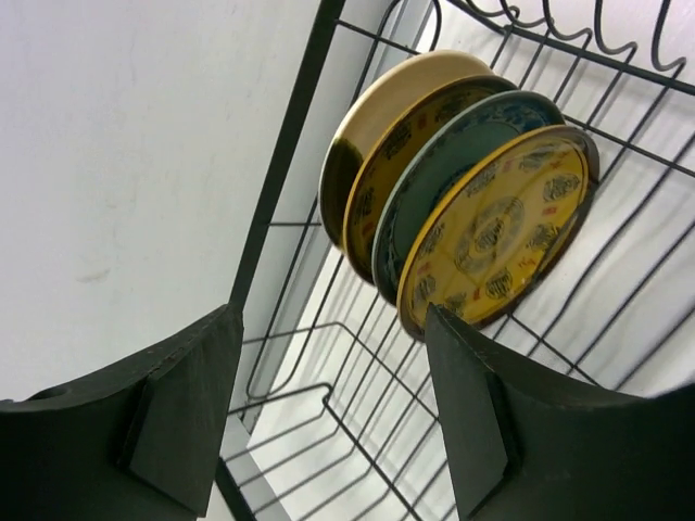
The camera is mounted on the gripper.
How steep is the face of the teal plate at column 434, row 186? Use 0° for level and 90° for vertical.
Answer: 80°
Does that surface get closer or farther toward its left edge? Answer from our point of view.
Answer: closer
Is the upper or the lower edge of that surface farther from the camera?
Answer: lower
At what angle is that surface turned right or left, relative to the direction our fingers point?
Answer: 31° right
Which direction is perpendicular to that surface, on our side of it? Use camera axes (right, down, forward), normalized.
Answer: [0.51, 0.53, -0.68]
